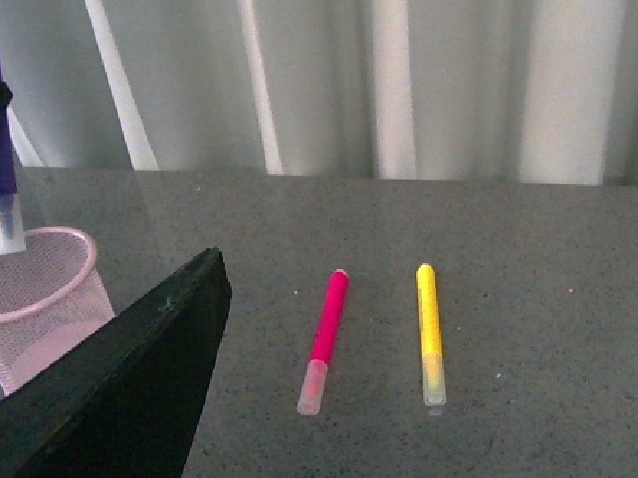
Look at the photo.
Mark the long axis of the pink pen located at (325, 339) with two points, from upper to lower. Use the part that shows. (342, 270) and (306, 414)
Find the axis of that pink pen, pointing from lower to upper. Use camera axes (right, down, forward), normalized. (0.20, -0.66, 0.72)
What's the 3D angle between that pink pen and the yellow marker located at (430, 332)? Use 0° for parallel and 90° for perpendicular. 7°.
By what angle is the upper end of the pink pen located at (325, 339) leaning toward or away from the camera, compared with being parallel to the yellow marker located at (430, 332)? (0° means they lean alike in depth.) 1° toward.
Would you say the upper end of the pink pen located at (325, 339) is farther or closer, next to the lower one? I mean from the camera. Farther.
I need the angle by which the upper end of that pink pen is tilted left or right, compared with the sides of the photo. 14° right.
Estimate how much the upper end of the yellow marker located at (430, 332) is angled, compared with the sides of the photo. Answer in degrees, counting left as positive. 4
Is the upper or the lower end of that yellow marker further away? Upper.
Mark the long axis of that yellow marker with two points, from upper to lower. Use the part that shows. (424, 264) and (435, 405)
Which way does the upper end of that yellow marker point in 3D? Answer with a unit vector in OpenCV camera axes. (0.09, -0.66, 0.74)
